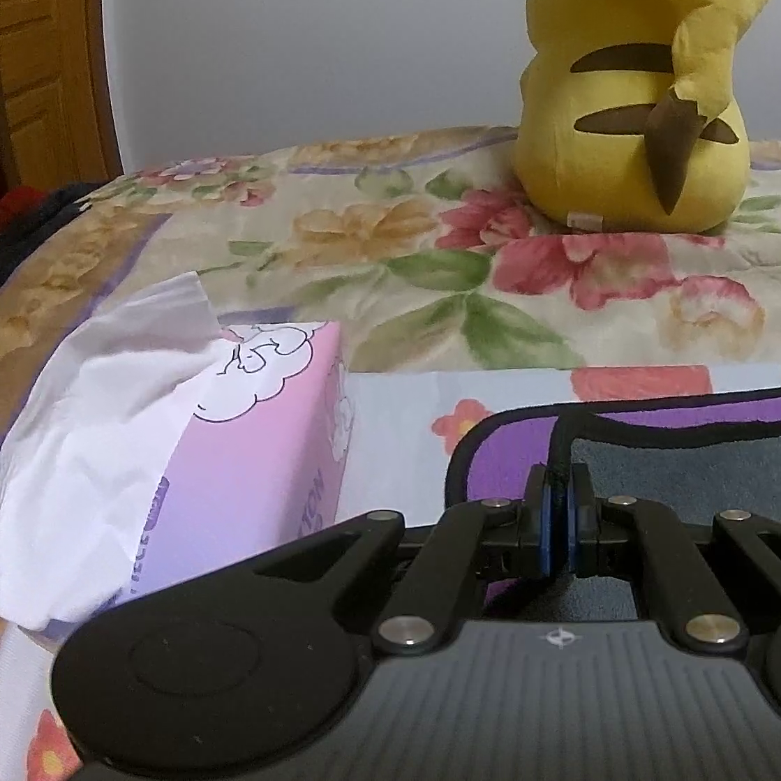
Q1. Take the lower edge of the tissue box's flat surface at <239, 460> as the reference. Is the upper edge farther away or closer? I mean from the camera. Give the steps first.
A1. Normal (right, down, forward): x=0.07, y=-0.73, z=-0.68
Result: farther away

